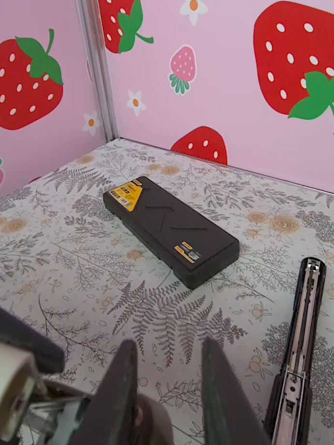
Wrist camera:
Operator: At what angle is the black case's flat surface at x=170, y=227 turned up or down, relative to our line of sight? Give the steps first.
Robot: Normal (right, down, forward): [-0.11, -0.80, -0.59]
Result: 53 degrees up.
